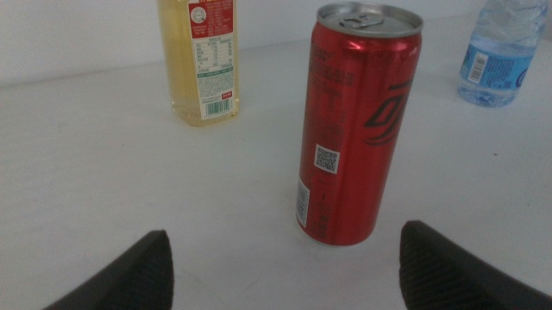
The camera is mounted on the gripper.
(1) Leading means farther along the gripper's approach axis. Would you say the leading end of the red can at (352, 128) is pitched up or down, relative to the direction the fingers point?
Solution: down
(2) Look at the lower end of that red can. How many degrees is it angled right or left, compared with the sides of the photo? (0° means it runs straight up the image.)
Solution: left by 9 deg
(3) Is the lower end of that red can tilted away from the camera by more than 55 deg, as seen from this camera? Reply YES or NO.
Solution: NO
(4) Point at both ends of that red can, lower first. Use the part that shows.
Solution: (333, 245) and (373, 4)
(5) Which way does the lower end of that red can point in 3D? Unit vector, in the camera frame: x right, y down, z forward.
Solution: (-0.01, 0.77, 0.64)
